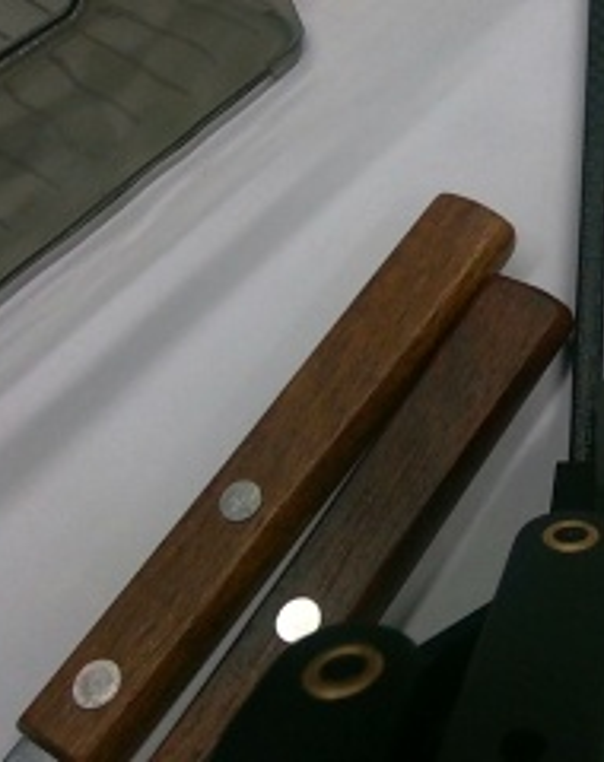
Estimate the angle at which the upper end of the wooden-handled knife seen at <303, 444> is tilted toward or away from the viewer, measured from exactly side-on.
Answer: 4 degrees away
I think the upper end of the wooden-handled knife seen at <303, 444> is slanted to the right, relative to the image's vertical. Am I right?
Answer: yes
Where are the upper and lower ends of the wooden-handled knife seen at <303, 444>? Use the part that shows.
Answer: <488, 208> and <59, 758>
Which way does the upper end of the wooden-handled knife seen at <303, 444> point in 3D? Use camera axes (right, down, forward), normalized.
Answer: [0.59, -0.80, 0.12]
